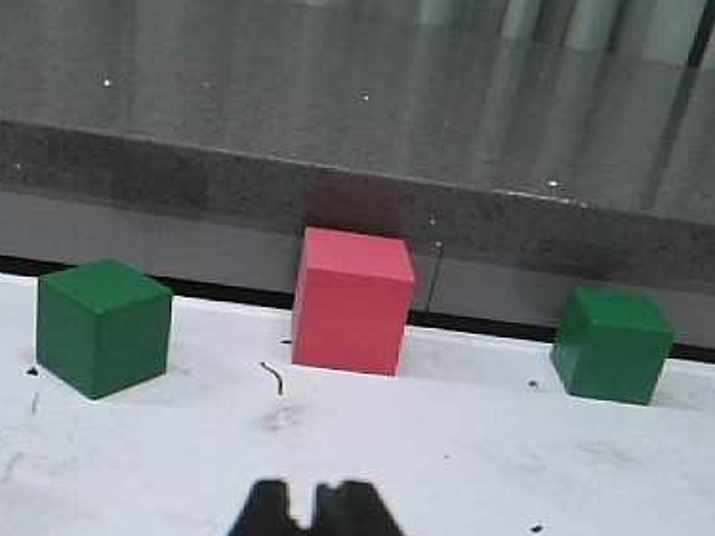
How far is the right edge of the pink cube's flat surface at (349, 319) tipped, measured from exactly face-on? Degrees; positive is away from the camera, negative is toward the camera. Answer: 2
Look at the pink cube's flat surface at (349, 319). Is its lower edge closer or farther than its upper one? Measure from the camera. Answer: Farther.
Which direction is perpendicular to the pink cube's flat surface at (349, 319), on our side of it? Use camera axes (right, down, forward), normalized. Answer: (0.04, 0.42, -0.91)
